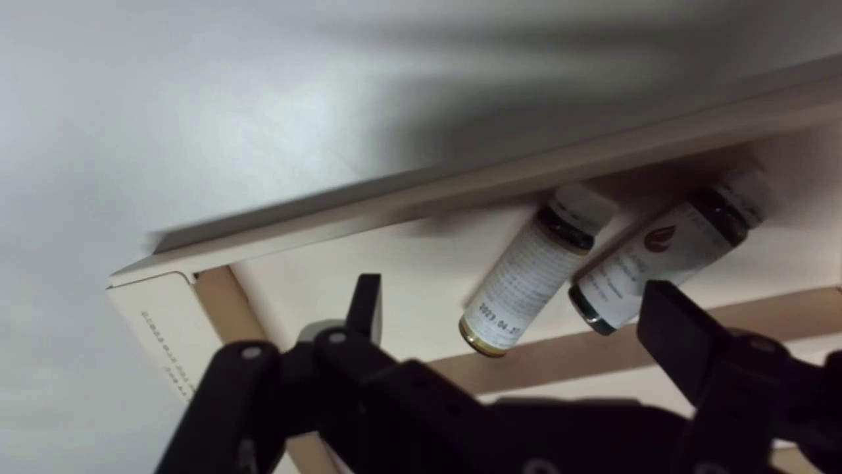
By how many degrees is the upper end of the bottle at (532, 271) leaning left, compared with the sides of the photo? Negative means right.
-36

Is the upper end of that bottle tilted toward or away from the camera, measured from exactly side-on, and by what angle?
toward by 17 degrees

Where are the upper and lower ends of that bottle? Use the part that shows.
(591, 189) and (475, 350)

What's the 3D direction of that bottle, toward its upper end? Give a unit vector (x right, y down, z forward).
(0.48, -0.80, -0.35)

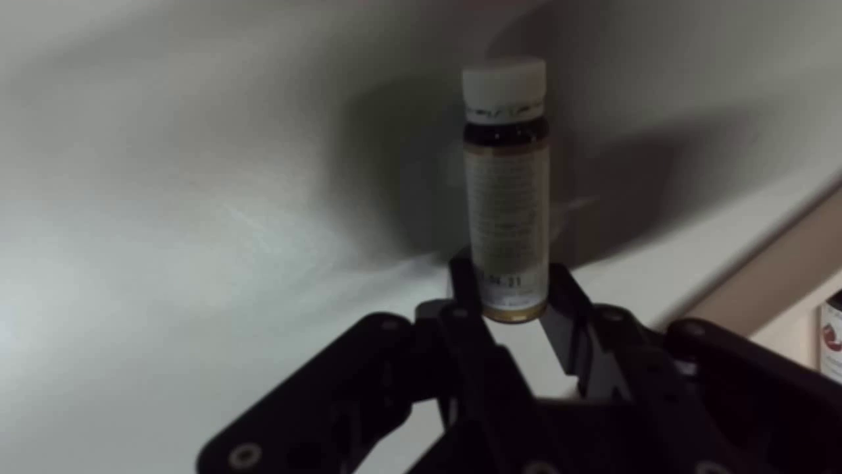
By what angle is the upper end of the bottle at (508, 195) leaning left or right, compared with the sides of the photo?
left by 4 degrees

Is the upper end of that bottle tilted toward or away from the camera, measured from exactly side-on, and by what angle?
toward by 19 degrees

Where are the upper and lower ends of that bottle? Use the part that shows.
(498, 62) and (517, 323)

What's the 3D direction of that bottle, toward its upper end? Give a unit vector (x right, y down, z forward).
(-0.13, -0.92, -0.36)

